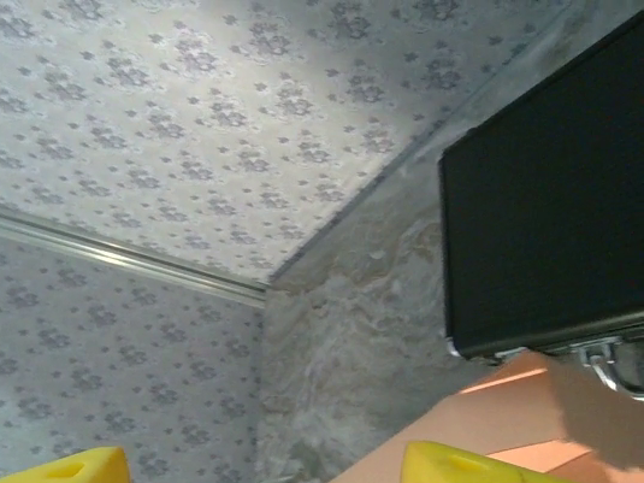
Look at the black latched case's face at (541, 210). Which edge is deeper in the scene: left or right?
the left edge

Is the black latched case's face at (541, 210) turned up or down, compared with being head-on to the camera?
up

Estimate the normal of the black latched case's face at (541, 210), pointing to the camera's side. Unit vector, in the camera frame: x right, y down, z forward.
[-0.84, -0.29, -0.46]

